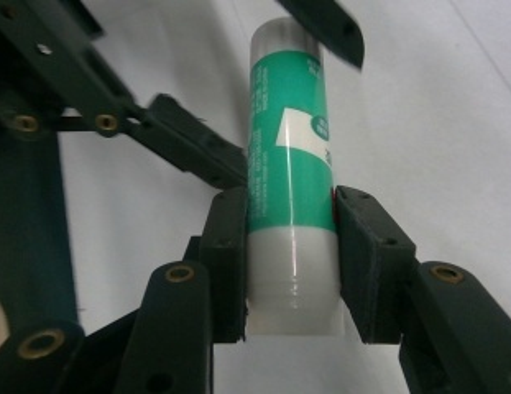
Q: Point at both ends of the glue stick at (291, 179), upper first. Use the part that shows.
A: (286, 18) and (296, 334)
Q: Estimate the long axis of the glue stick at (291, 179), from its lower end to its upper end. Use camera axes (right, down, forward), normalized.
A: [0.01, -0.94, 0.33]
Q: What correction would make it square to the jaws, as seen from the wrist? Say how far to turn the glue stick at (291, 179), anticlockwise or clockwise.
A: 0°.
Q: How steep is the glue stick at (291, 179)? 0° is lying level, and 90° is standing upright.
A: 2°.
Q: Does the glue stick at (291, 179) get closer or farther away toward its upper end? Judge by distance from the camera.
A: Farther away.
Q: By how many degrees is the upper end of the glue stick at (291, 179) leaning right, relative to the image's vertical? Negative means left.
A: -2
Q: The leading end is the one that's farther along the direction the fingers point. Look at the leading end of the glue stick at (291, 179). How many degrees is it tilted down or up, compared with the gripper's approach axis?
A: Up by 53°.
